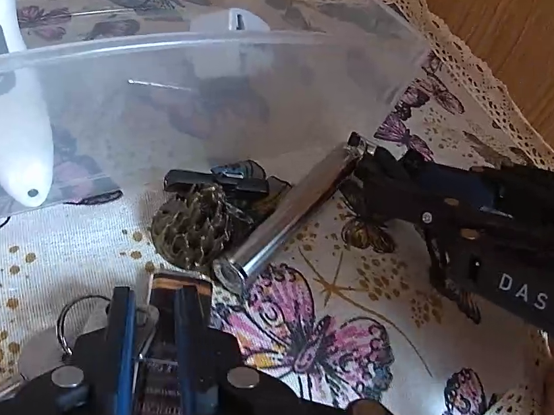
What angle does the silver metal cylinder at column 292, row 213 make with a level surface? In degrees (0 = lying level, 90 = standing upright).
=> 6°
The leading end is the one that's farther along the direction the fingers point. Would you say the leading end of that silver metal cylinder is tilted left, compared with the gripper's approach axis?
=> no
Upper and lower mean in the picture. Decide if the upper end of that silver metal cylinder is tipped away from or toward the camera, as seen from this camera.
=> away
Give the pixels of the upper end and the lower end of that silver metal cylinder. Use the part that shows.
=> column 358, row 138 and column 222, row 284
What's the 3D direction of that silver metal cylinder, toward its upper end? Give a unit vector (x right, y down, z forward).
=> [0.57, -0.57, 0.60]
